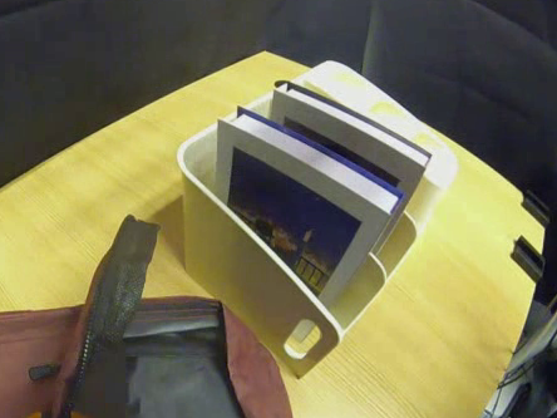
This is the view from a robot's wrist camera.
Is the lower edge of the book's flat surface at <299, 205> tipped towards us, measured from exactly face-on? No.
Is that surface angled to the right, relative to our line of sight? No.
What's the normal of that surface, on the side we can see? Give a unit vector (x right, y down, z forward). [-0.58, 0.51, -0.63]
